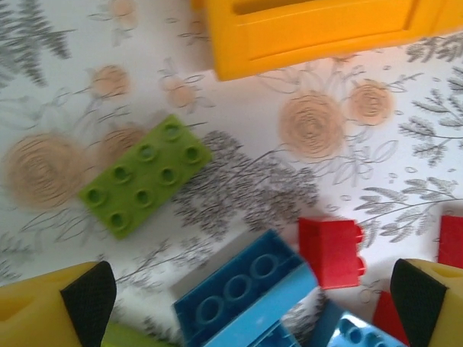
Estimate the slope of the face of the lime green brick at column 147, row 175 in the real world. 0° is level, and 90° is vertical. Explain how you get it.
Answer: Normal (right, down, forward): (0.13, -0.06, -0.99)
Up: (0.11, -0.07, -0.99)
Result: 1°
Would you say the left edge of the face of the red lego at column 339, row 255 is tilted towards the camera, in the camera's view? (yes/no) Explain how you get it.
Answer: Normal (right, down, forward): (0.09, -0.09, -0.99)
Result: yes
